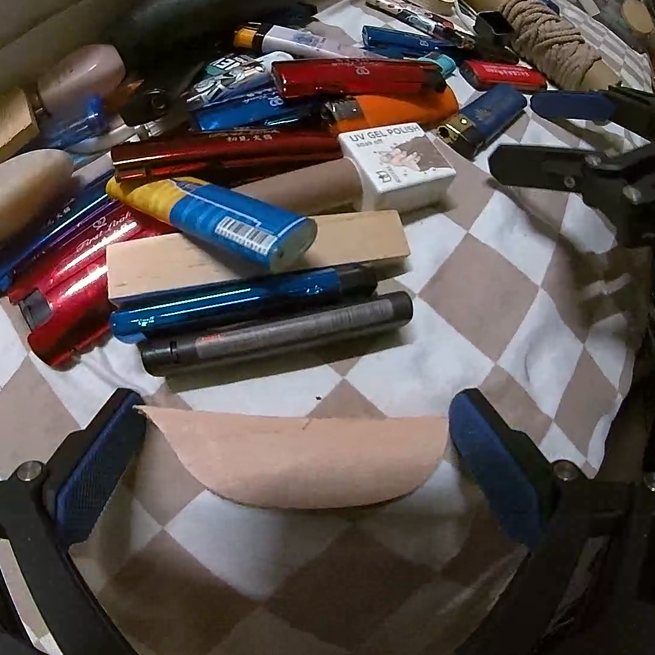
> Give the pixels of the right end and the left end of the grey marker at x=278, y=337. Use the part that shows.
x=413, y=307 and x=141, y=362
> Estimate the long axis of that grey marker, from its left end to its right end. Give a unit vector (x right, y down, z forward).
(0.96, -0.21, 0.17)
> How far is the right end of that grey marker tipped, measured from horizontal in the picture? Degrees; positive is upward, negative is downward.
11
